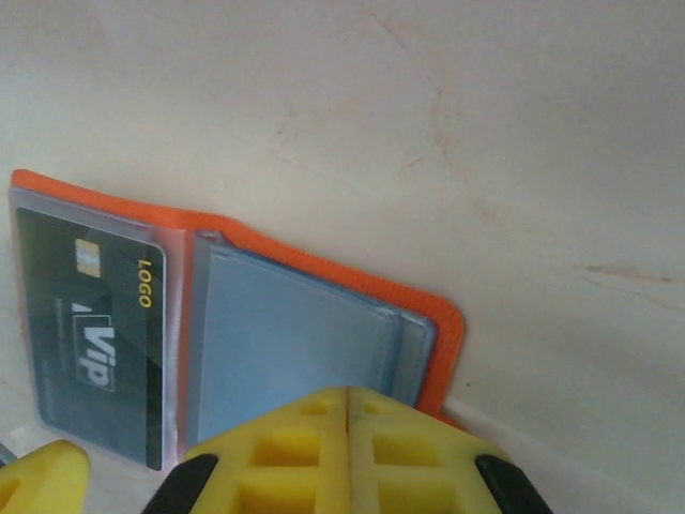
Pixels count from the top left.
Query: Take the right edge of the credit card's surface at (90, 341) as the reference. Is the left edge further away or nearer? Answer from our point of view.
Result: Further away
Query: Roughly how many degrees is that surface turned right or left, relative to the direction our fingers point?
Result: Left by 18°
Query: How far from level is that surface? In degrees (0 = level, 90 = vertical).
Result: 10°
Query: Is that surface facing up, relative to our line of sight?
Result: No
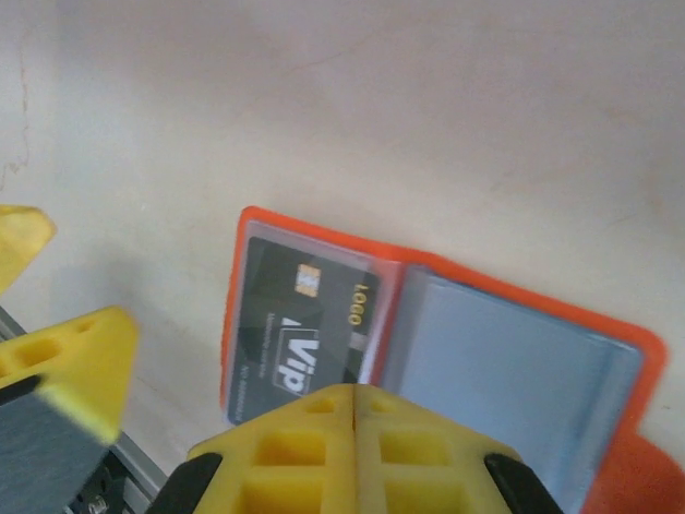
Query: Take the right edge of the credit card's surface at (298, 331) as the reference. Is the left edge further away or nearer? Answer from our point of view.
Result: Further away
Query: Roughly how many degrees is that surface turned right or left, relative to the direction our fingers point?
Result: Left by 24°
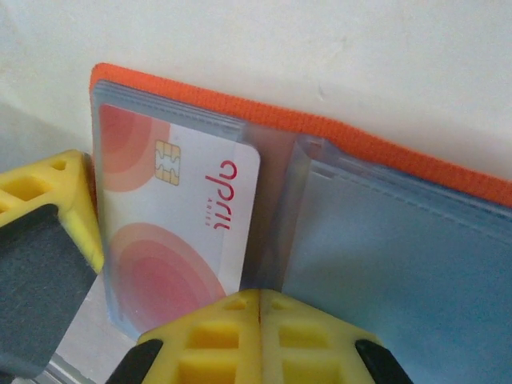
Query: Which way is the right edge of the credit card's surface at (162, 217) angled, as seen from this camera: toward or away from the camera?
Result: Toward
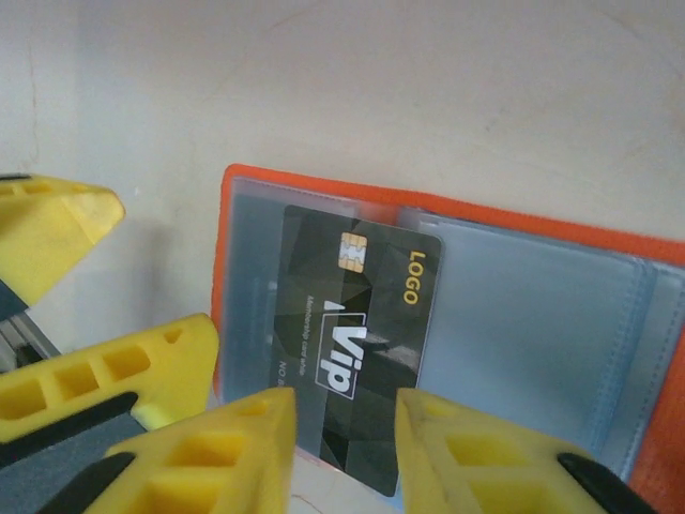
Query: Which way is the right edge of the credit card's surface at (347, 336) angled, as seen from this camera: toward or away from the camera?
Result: Toward
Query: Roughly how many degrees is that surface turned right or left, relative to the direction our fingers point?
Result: Left by 40°
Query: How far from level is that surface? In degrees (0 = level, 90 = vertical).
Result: 2°
